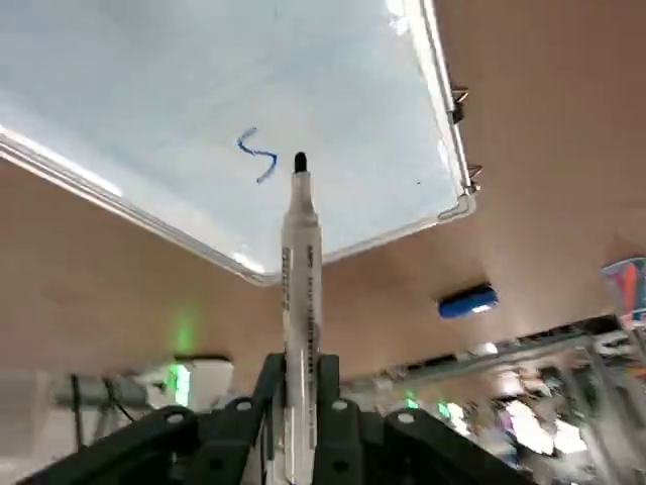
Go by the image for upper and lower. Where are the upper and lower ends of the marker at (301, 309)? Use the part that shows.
(303, 153) and (300, 484)

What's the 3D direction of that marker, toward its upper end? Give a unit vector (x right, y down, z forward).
[0.01, -1.00, -0.05]

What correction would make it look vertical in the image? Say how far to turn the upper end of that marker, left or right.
0°.

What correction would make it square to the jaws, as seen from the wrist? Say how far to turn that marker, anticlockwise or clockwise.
Turn it 1° anticlockwise.

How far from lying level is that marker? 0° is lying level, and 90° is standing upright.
57°.

